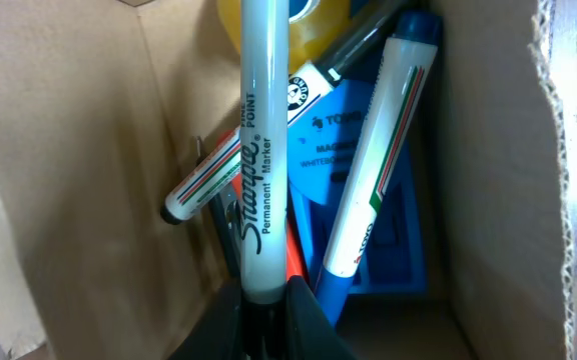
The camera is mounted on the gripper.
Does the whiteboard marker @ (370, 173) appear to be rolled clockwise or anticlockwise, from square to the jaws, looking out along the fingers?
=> Clockwise
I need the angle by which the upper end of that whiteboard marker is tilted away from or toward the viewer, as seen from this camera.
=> Toward by 23 deg
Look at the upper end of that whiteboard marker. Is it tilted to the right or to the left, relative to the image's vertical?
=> Right
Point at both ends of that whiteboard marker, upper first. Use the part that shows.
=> (422, 11) and (321, 318)
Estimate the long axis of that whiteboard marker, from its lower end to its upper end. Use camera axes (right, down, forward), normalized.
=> [0.20, -0.90, -0.39]
